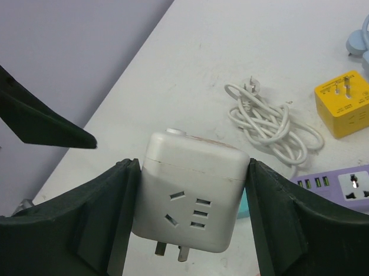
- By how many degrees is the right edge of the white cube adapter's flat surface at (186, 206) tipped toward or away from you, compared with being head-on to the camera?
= Toward me by 4°.
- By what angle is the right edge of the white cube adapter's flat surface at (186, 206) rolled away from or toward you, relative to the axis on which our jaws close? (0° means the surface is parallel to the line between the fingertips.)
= Toward me by 2°.
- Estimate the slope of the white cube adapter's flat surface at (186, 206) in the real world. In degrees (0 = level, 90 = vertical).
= 38°.
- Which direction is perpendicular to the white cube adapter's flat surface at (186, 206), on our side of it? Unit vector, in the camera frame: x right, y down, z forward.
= [-0.08, 0.04, -1.00]
